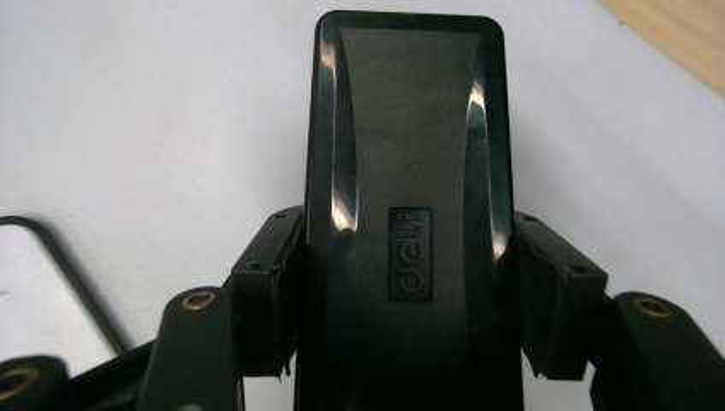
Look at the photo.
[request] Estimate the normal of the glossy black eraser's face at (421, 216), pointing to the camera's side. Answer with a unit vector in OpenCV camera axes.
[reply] x=0.00, y=-0.17, z=-0.99
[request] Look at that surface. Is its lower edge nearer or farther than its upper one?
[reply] Nearer.
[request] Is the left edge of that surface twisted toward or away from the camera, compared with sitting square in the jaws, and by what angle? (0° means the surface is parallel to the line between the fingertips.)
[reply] Away by 1°.
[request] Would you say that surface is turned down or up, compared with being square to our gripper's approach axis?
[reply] Up.
